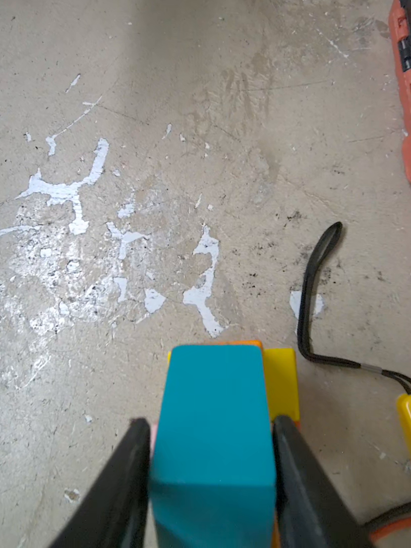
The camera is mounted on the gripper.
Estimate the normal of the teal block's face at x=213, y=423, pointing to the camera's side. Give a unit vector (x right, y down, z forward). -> [-0.02, -0.85, -0.52]
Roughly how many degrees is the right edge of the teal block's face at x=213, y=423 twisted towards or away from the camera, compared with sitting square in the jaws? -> towards the camera by 1 degree
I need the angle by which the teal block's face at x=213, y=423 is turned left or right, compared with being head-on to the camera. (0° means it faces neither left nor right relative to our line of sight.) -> 0 degrees
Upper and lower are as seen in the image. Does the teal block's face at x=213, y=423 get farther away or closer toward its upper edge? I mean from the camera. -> farther away
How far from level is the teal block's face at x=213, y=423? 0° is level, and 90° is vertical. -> 46 degrees
